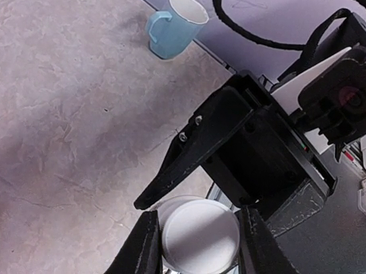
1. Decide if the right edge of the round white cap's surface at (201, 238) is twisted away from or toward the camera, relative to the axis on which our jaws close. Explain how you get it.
Normal (right, down, forward): [0.10, -0.32, -0.94]
Line between the fingertips: [1.00, -0.02, -0.05]
Result: Away from the camera.
